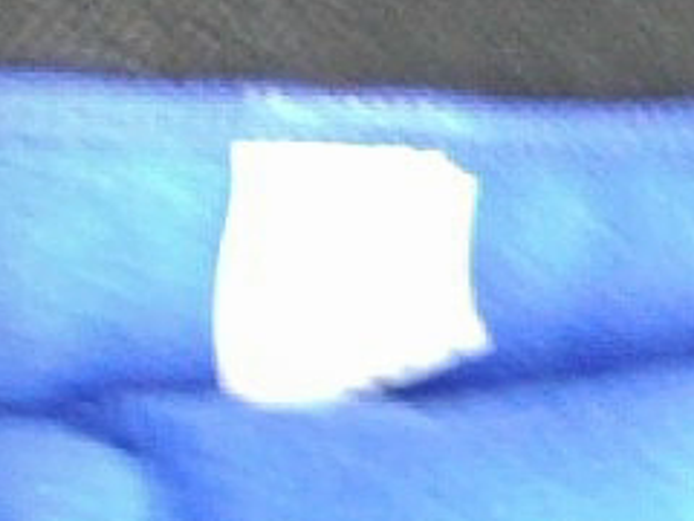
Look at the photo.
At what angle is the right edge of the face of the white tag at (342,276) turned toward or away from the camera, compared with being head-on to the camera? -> away by 34 deg
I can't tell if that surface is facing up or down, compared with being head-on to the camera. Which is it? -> up
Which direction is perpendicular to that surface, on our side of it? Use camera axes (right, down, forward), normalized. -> x=0.55, y=-0.14, z=-0.82
